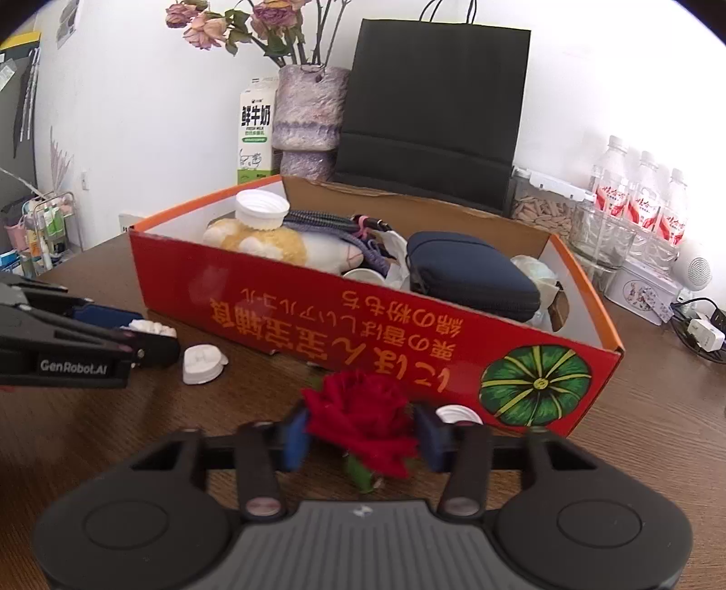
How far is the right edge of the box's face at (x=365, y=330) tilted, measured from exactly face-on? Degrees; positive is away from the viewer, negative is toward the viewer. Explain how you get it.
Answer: Normal (right, down, forward): [-0.33, 0.47, -0.82]
Result: -23
